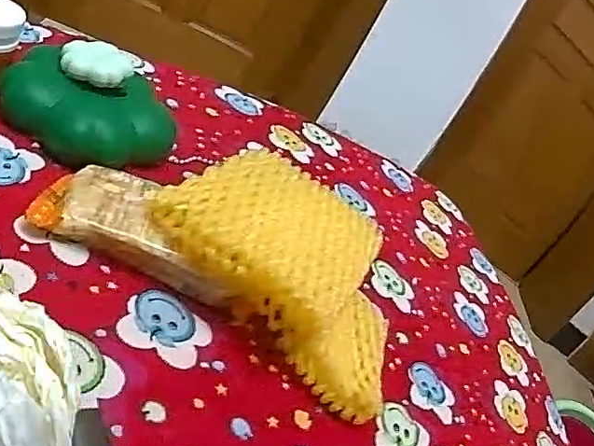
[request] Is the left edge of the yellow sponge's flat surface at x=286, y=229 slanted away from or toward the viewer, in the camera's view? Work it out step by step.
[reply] Normal (right, down, forward): x=0.36, y=-0.73, z=-0.58
Result: Toward the viewer
